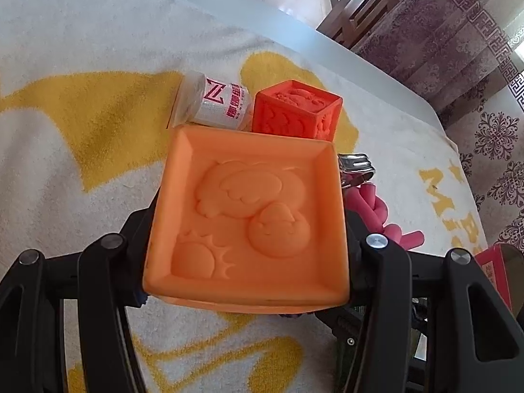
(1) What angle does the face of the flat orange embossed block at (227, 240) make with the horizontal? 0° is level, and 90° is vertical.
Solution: 23°
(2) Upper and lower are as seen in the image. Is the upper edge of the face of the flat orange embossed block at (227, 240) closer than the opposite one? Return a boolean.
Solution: False
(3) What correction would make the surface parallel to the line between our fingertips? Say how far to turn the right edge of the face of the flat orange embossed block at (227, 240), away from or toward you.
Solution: Turn it 4° toward me
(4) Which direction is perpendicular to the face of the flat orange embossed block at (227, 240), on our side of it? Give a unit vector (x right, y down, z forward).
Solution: x=0.13, y=-0.40, z=-0.91
